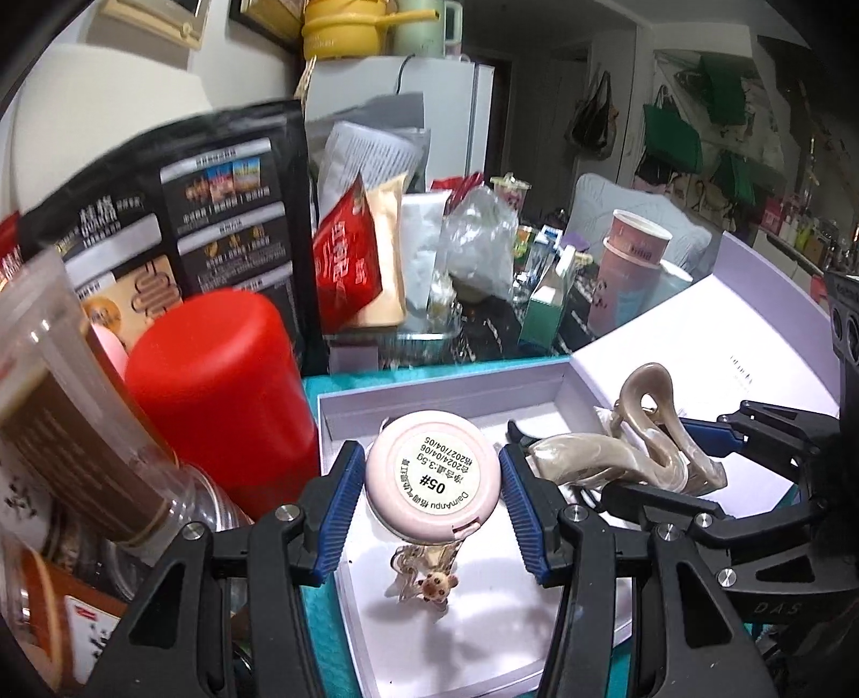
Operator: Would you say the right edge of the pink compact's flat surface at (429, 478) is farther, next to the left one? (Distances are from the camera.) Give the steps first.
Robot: Normal (right, down, forward): [0.18, -0.61, -0.77]
Result: Yes
